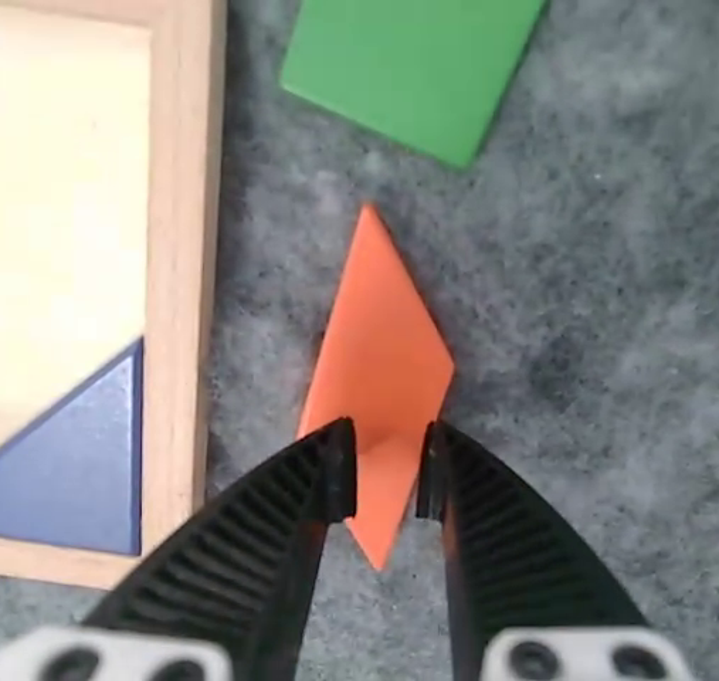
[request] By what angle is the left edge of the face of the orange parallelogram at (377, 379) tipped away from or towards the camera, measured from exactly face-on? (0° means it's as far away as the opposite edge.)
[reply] Away by 4 degrees
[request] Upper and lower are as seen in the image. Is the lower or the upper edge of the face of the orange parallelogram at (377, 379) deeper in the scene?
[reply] Lower
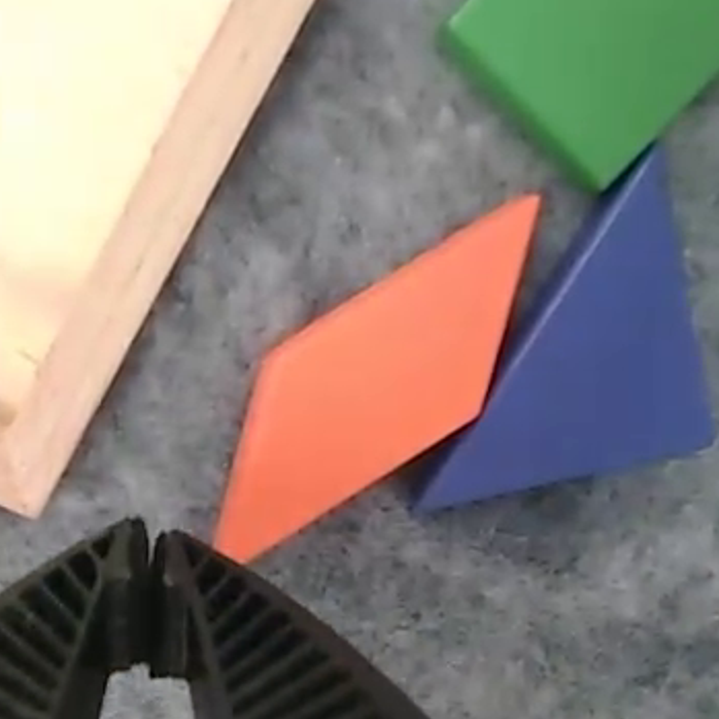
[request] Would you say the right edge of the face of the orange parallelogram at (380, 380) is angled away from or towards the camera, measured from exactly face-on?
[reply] Away
